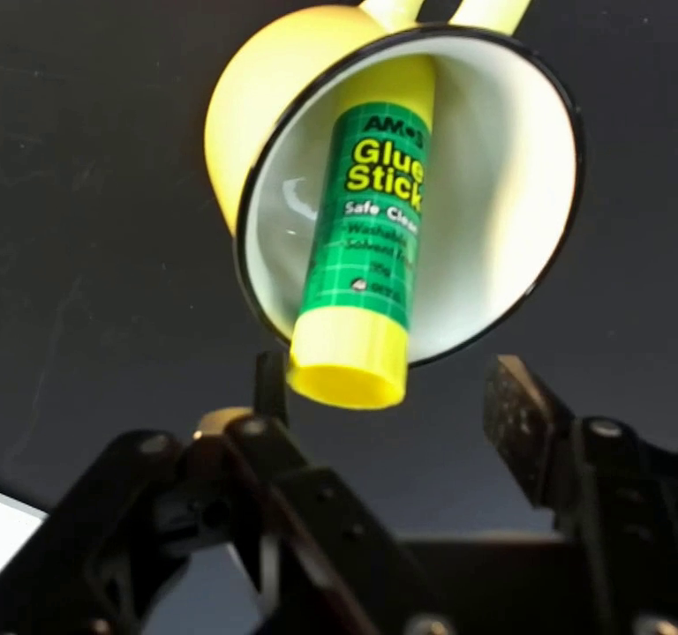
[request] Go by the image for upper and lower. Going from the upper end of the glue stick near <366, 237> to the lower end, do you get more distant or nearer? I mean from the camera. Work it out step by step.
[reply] Ends: lower <344, 408>; upper <391, 53>
Axis, upper to lower (right, down, forward): x=-0.13, y=0.91, z=-0.40
Result: nearer
